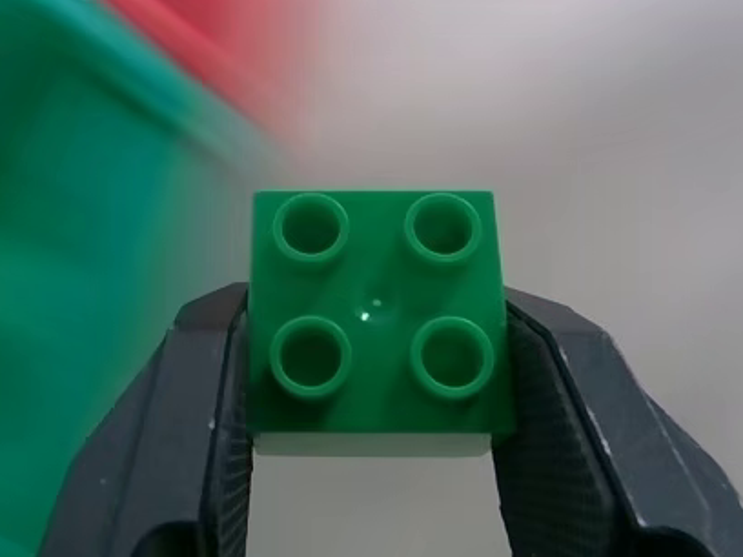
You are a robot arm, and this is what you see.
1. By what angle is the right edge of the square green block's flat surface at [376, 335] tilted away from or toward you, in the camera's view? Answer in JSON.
{"direction": "away", "degrees": 1}
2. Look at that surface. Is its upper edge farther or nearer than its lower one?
farther
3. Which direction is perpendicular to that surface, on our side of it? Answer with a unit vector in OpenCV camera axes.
(0.01, -0.34, -0.94)
